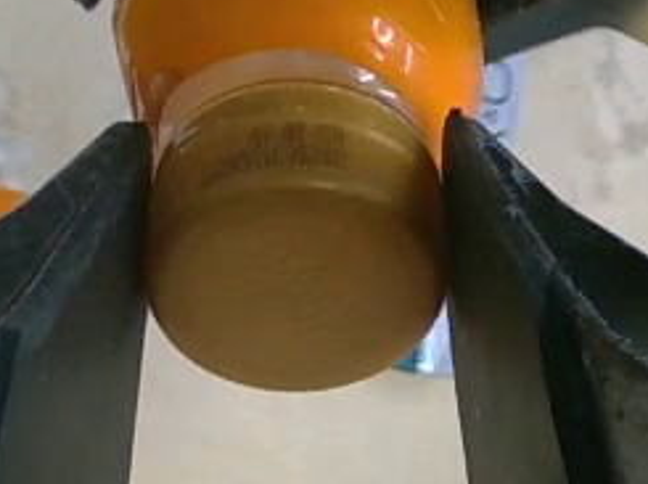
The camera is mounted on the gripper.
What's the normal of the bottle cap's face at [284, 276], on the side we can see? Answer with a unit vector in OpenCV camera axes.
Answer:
[0.06, 0.67, -0.74]
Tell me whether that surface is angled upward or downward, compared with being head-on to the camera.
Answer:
down
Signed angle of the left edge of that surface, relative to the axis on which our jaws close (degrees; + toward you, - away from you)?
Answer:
3
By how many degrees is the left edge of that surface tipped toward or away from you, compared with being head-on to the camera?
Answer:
toward by 3 degrees
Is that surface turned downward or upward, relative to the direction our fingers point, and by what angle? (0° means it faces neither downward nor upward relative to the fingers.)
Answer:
up by 20 degrees
